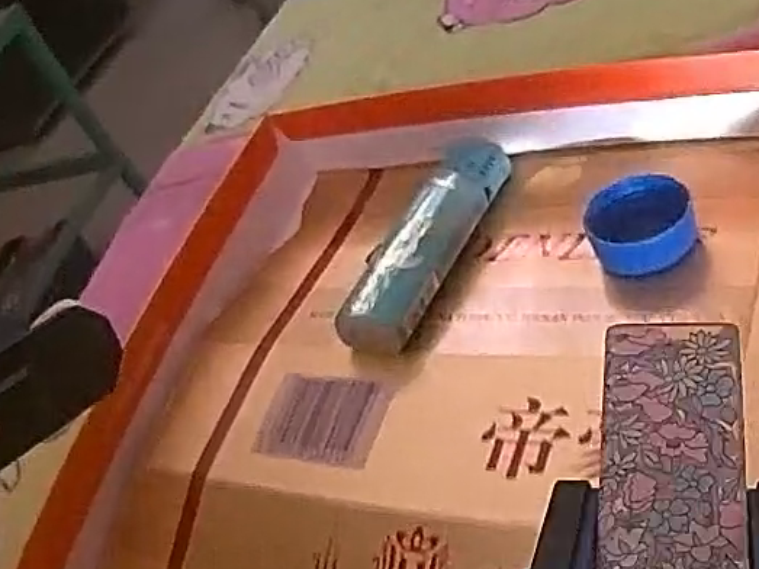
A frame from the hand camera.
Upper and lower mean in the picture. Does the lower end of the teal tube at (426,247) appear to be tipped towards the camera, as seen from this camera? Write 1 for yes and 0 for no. 1
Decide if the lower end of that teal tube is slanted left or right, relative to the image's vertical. Left.
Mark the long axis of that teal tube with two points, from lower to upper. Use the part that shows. (358,353) and (497,144)
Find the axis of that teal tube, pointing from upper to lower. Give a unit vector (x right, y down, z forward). x=-0.48, y=0.71, z=-0.52
